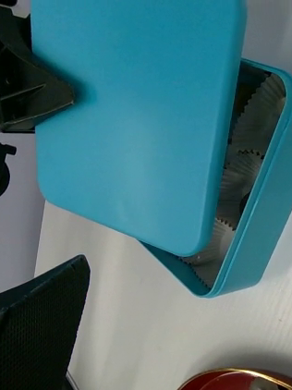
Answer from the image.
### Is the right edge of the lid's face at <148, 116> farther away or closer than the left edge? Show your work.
Normal (right, down, forward): (-0.61, 0.17, -0.77)
Result: closer

